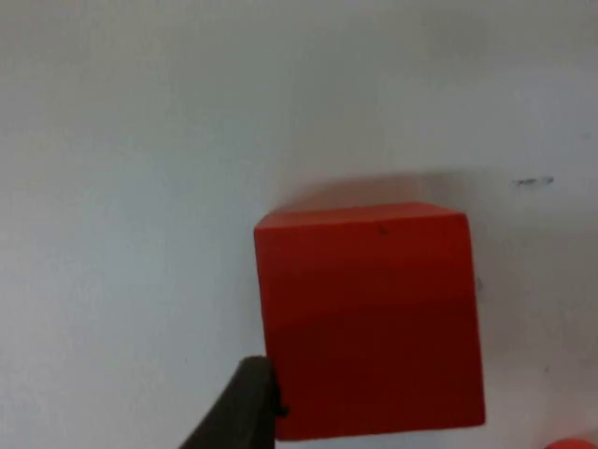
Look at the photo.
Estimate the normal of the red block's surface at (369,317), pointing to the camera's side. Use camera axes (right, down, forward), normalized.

x=0.01, y=0.05, z=-1.00

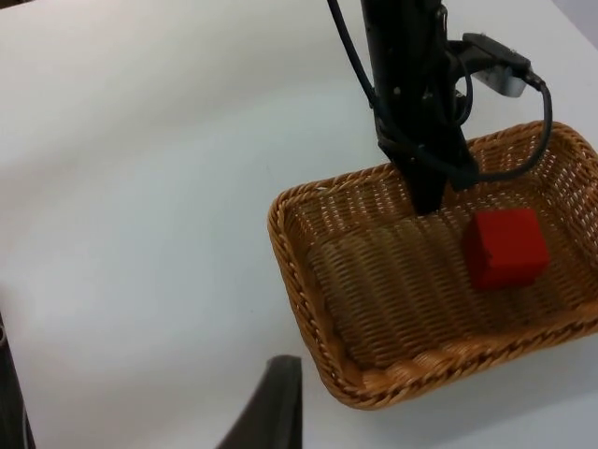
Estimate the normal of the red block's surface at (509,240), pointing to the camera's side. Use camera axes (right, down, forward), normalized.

x=0.05, y=-0.47, z=-0.88

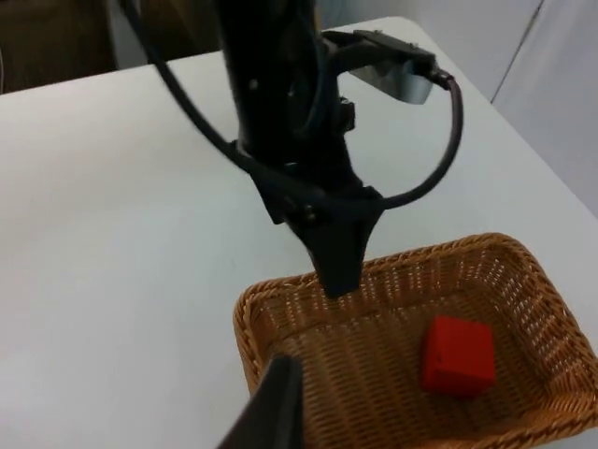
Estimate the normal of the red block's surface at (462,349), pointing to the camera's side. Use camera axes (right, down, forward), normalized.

x=0.12, y=-0.57, z=-0.81

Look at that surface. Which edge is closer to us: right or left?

Left

